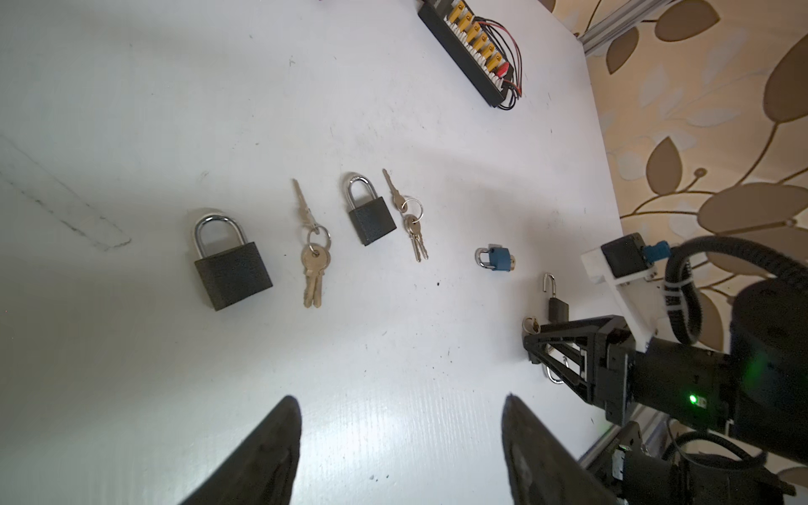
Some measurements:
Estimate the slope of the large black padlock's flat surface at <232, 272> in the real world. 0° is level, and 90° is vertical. 1°.
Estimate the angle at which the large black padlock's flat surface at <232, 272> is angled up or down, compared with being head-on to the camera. Up by 8°.
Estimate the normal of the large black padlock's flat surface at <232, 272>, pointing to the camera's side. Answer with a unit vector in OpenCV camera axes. [0.59, -0.19, -0.78]
